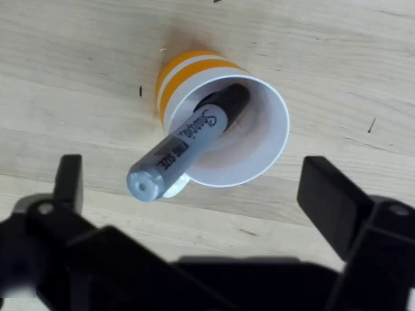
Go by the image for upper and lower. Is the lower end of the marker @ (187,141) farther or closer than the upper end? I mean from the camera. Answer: Closer.
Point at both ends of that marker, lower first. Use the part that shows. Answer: (134,196) and (242,85)
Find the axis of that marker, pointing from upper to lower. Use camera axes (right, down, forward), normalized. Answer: (-0.37, 0.46, -0.81)
